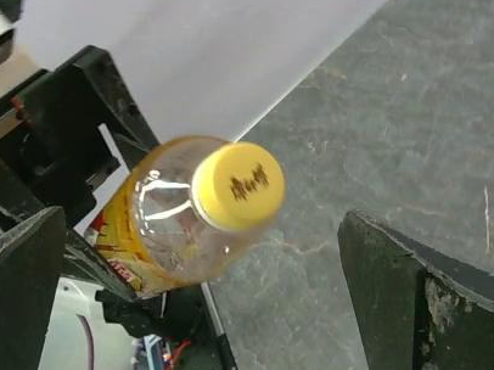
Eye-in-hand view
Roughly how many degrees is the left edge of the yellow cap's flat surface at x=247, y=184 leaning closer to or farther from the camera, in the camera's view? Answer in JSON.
{"direction": "closer", "degrees": 28}

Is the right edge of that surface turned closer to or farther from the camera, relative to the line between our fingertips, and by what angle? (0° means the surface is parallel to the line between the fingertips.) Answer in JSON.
{"direction": "farther", "degrees": 22}

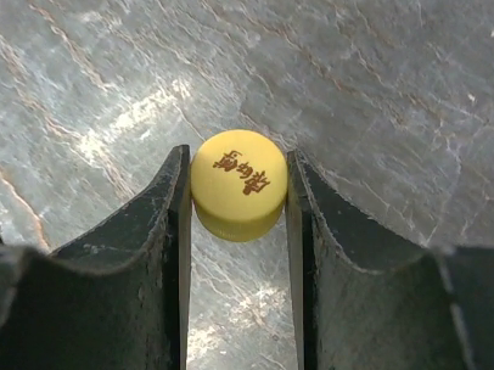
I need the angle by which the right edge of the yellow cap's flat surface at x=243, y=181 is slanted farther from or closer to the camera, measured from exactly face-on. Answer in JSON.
{"direction": "farther", "degrees": 1}

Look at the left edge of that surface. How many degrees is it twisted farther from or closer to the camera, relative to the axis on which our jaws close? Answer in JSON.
{"direction": "closer", "degrees": 1}

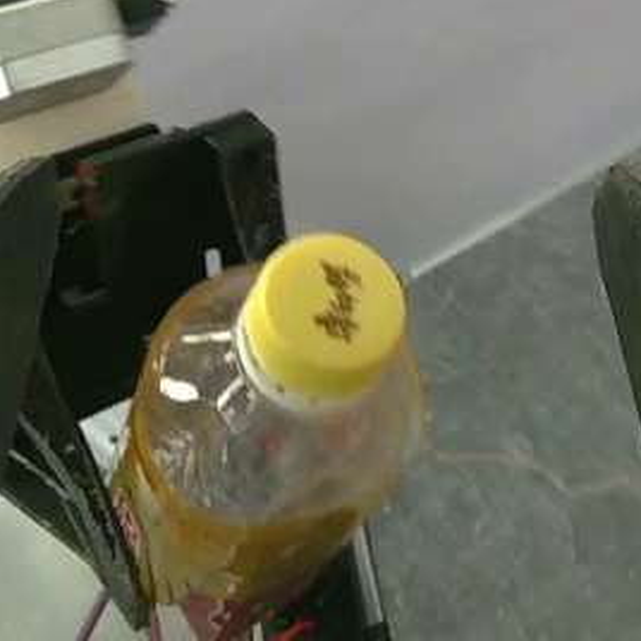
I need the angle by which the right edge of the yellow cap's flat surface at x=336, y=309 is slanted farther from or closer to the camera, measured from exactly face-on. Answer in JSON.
{"direction": "farther", "degrees": 12}

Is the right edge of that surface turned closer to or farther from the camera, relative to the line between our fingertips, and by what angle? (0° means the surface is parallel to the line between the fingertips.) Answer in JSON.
{"direction": "farther", "degrees": 11}

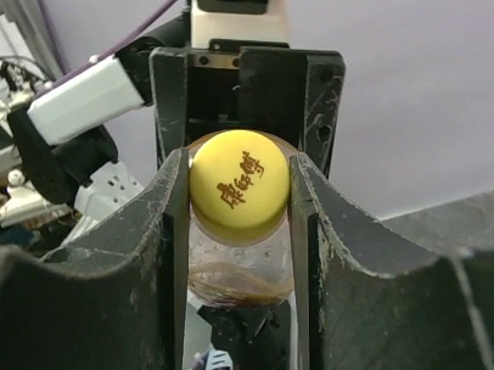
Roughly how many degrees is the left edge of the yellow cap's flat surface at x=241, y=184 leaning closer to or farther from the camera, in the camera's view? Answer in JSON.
{"direction": "closer", "degrees": 2}

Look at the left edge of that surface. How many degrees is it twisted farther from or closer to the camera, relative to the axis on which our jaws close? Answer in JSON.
{"direction": "closer", "degrees": 2}

